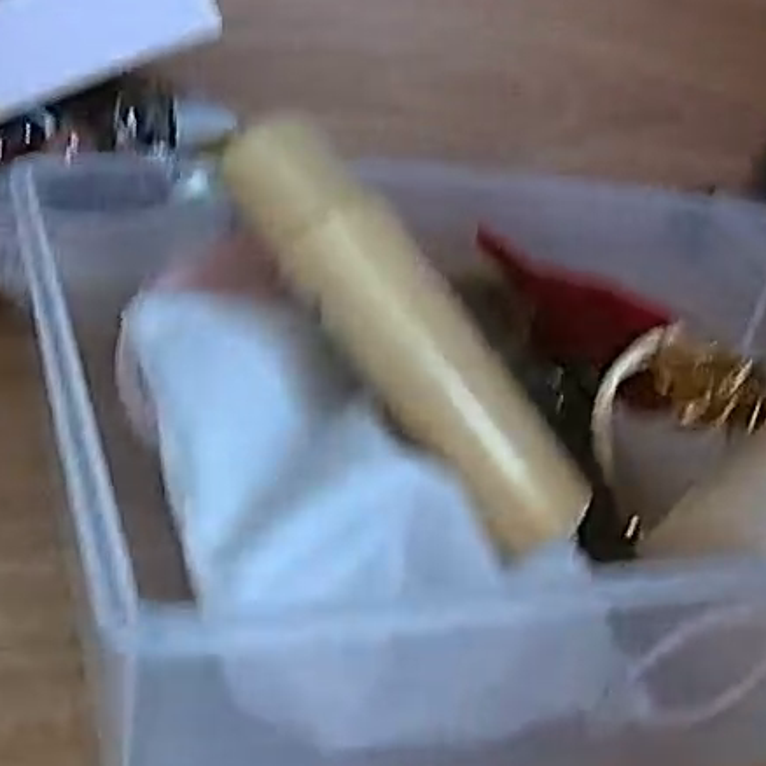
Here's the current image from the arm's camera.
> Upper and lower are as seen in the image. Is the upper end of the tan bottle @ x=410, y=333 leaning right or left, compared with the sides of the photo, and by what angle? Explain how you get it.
Ends: upper x=245, y=131; lower x=562, y=545
Result: 37° left.
